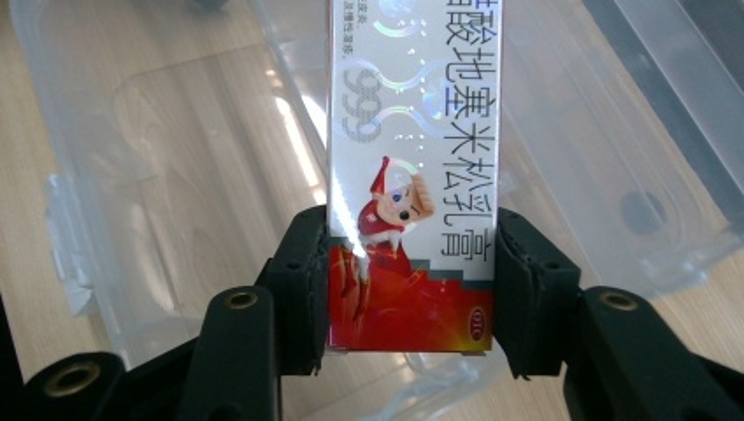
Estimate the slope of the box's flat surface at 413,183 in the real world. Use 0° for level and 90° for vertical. 20 degrees
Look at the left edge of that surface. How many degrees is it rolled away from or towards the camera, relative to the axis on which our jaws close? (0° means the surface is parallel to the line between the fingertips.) 1 degree away from the camera
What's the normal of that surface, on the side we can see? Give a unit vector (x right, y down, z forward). x=-0.01, y=0.03, z=-1.00
